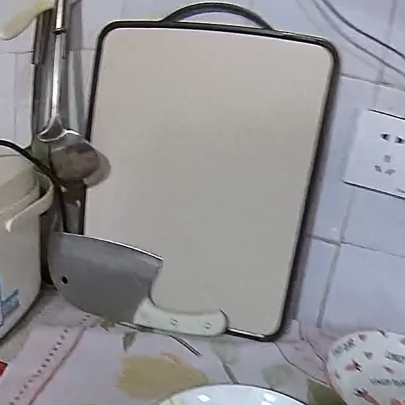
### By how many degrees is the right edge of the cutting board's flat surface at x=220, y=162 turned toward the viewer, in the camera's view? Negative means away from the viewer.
13

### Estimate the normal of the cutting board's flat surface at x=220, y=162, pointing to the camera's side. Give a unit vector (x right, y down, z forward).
[-0.26, 0.18, -0.95]

